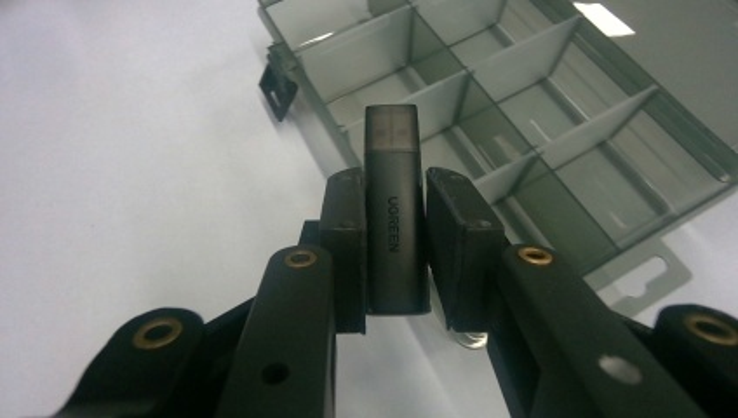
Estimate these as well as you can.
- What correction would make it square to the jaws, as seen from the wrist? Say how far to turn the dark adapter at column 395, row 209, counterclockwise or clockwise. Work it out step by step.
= Ends: upper column 393, row 105; lower column 397, row 314
Axis, lower to upper (right, down, forward): x=0.00, y=-0.96, z=0.29
Fingers: x=-0.01, y=-0.31, z=0.95
Result: 0°
